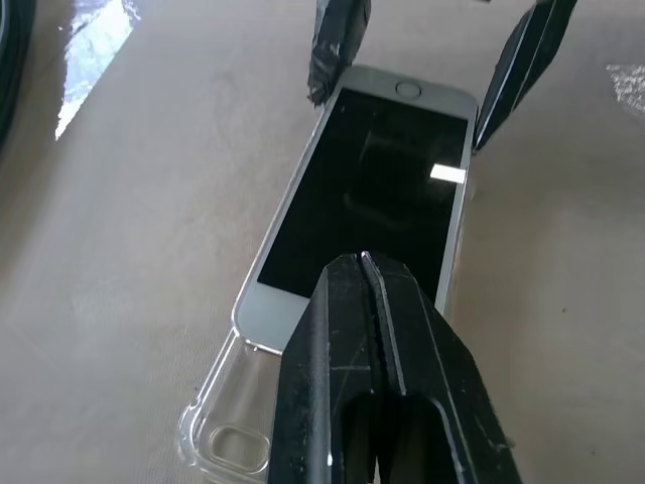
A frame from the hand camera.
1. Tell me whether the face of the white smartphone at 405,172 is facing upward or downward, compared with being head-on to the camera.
Up
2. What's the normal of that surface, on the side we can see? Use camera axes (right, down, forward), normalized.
[0.03, -0.49, -0.87]
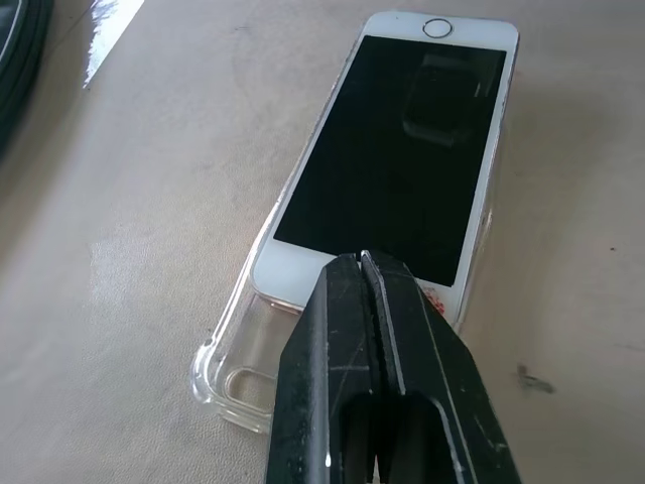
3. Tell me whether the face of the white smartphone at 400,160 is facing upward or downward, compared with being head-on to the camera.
Up
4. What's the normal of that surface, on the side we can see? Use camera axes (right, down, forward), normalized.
[-0.18, -0.41, -0.90]
